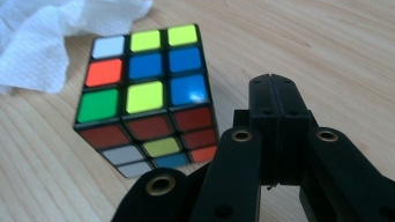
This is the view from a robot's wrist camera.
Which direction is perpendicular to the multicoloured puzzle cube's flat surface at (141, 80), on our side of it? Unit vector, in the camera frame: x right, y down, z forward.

x=-0.14, y=-0.56, z=-0.82

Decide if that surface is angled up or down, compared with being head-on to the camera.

Up

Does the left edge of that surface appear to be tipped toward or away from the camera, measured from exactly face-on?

Away

